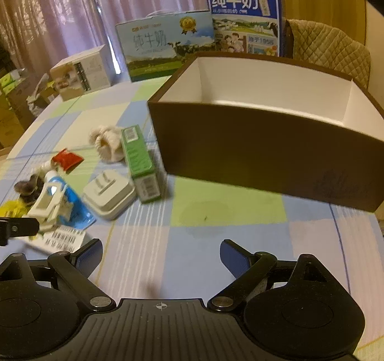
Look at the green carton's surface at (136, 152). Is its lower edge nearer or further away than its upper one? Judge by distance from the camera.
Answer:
nearer
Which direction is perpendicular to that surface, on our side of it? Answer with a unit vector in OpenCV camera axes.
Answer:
(-0.10, -0.68, -0.73)
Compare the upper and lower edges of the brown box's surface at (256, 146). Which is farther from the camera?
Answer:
lower
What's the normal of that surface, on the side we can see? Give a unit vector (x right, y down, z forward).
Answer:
(-0.28, 0.73, -0.62)
